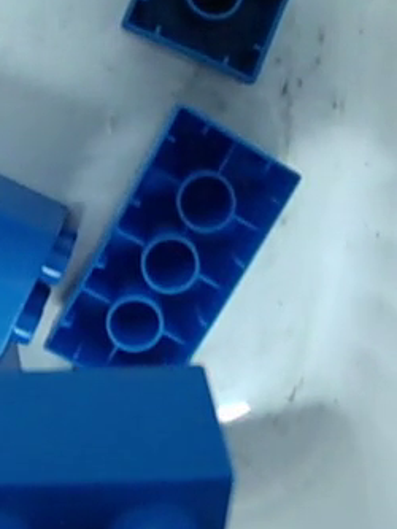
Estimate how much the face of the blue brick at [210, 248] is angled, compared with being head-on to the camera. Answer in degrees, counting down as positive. 11
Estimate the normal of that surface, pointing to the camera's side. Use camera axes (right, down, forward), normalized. x=0.00, y=0.21, z=-0.98
